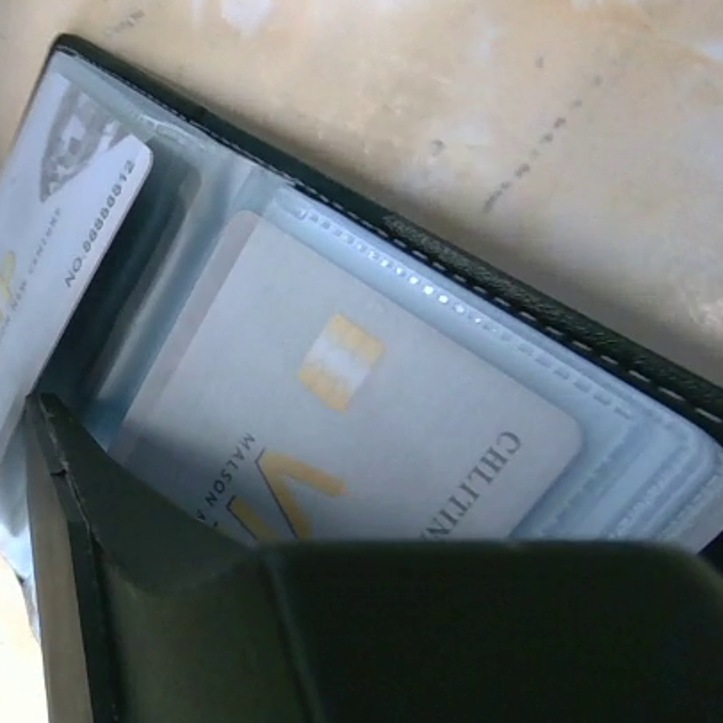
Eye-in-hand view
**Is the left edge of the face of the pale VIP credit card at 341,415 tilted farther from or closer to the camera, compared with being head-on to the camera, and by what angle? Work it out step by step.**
Normal (right, down, forward): x=-0.42, y=0.05, z=-0.91
Result: farther by 27 degrees

